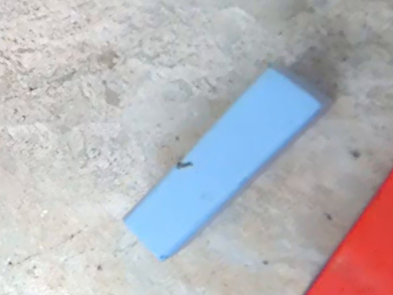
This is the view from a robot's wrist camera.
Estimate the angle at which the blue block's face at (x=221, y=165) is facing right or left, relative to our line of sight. left by 13 degrees
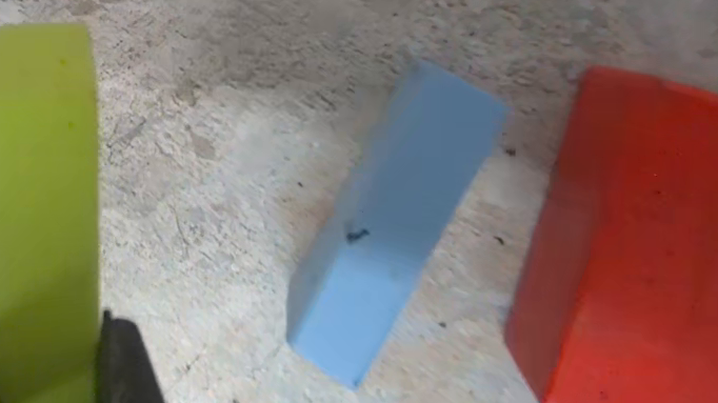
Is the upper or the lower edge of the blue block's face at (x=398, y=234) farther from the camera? lower
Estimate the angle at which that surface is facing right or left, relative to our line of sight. right by 5 degrees
